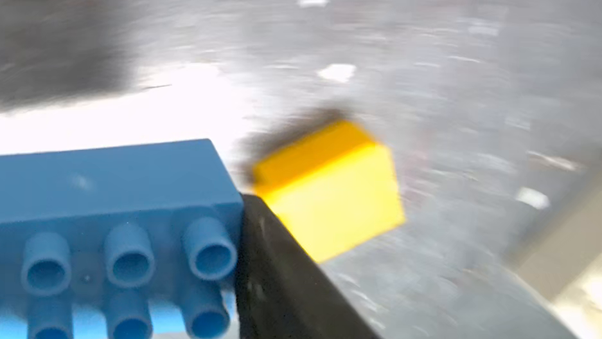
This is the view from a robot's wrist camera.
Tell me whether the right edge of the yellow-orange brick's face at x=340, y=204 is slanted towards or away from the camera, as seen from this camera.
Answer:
Away
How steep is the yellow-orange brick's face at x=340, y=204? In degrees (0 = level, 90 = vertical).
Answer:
0 degrees
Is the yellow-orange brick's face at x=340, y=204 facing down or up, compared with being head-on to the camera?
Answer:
Down
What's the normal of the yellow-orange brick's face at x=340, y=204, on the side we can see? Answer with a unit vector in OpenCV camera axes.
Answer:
(0.51, 0.53, -0.68)
